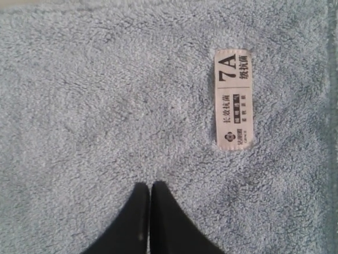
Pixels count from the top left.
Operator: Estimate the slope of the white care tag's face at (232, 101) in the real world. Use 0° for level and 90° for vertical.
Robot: 1°
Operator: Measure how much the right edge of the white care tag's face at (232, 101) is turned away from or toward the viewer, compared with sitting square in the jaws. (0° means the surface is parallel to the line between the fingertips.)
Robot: 7° toward the viewer
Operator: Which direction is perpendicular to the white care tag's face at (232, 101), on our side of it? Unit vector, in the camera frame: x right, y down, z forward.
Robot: [-0.05, -0.06, -1.00]
